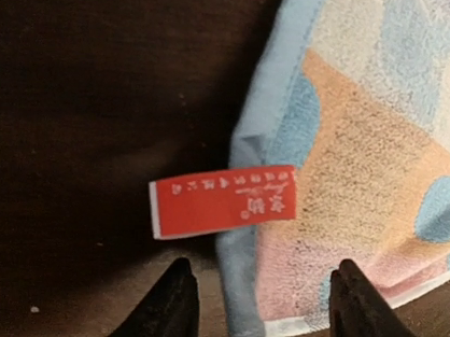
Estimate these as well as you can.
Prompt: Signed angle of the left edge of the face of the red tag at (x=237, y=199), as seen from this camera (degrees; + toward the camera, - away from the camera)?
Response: 15

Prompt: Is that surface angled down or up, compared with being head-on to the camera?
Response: Down.

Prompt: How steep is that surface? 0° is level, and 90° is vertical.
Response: 18°.

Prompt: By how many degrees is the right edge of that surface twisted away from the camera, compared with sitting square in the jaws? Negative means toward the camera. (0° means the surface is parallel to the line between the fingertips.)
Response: 19

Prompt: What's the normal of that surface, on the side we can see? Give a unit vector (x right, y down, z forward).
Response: x=0.23, y=0.11, z=-0.97

